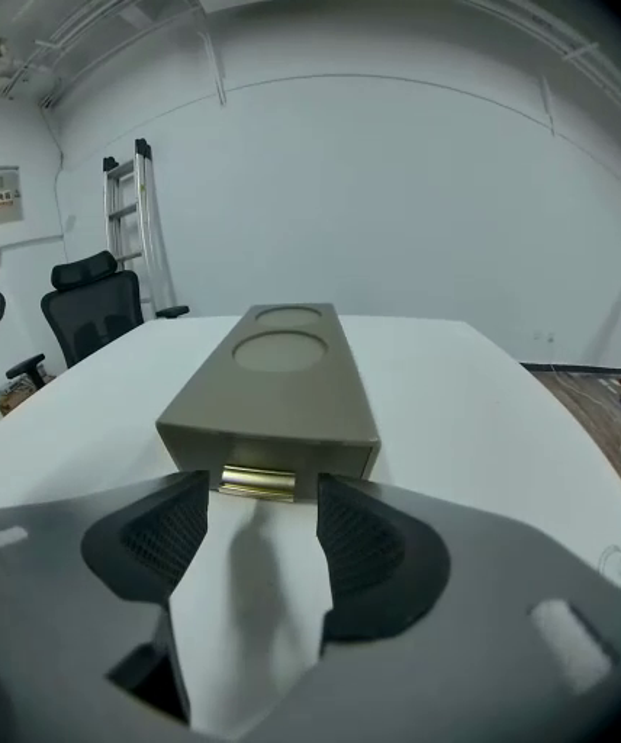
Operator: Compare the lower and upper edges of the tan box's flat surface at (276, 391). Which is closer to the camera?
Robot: Lower
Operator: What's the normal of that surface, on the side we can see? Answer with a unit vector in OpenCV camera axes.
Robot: x=0.01, y=-0.85, z=-0.53
